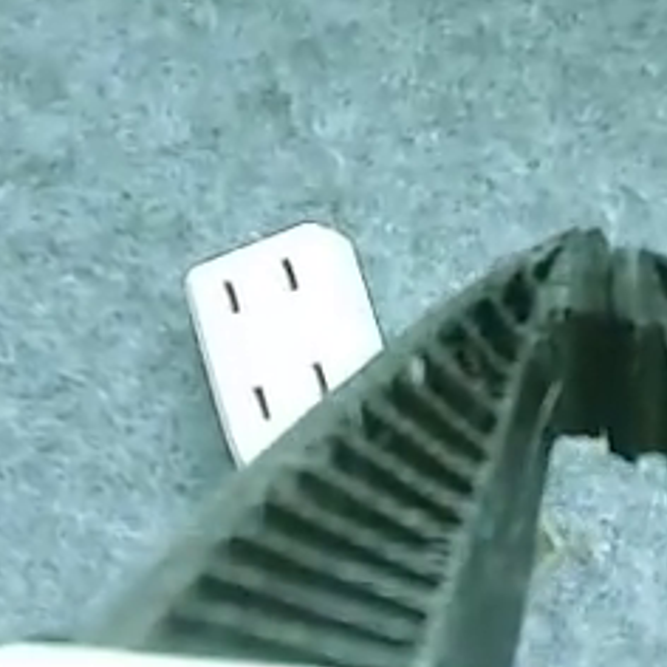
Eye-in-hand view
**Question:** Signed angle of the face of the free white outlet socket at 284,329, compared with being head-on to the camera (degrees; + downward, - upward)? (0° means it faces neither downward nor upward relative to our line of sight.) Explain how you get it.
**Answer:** Normal (right, down, forward): x=-0.13, y=-0.10, z=-0.99
Result: -6

